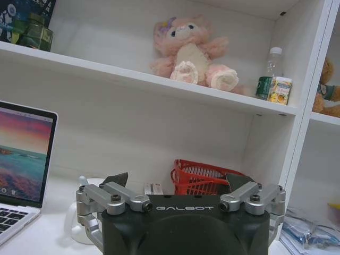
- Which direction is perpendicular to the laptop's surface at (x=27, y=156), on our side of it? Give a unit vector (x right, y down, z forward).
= (0.03, 0.07, -1.00)
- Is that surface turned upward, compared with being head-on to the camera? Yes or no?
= no
